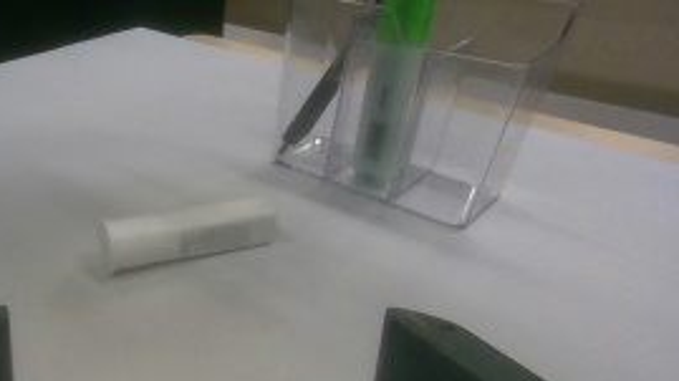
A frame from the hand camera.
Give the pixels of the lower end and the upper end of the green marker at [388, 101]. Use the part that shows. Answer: [369, 190] and [409, 1]
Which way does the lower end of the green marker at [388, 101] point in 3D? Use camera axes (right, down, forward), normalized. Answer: x=-0.12, y=0.89, z=0.45
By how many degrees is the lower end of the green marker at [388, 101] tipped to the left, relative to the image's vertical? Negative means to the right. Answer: 12
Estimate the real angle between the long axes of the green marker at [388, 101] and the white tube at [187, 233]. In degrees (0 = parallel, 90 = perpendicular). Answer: 85°
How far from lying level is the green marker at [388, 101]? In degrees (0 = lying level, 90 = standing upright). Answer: 88°
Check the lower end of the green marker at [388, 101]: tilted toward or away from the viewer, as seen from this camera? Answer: away
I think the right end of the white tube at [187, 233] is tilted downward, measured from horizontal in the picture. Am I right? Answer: no
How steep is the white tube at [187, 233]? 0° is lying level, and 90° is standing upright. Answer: 3°
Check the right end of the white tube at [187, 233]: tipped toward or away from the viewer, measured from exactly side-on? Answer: away
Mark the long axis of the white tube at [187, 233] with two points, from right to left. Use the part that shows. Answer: [275, 218] and [101, 247]
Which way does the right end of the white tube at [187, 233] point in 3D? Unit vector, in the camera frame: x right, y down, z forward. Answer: x=0.79, y=-0.10, z=0.60
